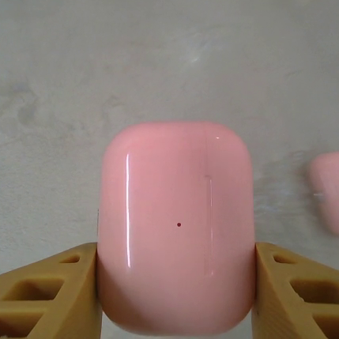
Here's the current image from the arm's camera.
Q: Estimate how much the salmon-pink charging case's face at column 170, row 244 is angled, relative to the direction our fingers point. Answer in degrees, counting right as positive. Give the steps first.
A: Normal (right, down, forward): (-0.01, -0.18, -0.98)
Fingers: (0.03, -0.50, 0.87)
Result: 2
